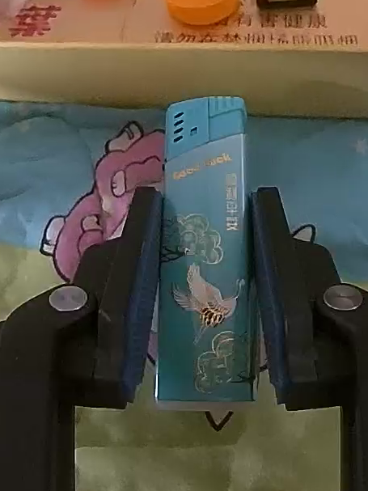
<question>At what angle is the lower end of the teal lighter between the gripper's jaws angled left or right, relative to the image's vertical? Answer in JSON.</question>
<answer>{"direction": "left", "degrees": 1}</answer>
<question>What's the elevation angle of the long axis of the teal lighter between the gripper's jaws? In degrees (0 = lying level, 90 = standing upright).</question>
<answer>8 deg</answer>
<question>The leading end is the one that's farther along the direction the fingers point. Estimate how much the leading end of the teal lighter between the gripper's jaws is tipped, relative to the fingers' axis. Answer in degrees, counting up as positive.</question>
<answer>41</answer>
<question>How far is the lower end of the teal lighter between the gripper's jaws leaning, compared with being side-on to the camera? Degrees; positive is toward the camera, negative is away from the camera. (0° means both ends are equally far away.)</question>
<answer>14</answer>
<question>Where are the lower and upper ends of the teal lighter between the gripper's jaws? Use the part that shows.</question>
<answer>x=199, y=409 and x=206, y=96</answer>
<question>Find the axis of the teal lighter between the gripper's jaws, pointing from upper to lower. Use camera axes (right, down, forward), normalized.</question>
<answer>(-0.04, 0.97, -0.24)</answer>
